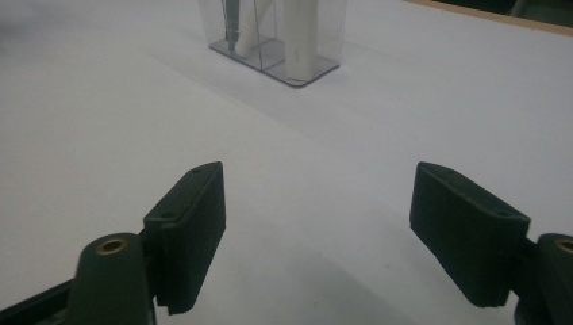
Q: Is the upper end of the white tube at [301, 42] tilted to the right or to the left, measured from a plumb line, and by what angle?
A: 0°
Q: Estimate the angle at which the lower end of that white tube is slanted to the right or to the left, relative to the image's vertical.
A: 1° to the left
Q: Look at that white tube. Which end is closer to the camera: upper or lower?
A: the upper end
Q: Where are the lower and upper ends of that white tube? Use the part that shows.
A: [301, 80] and [301, 0]
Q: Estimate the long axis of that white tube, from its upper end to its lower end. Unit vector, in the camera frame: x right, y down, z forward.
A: [0.03, 0.68, 0.73]
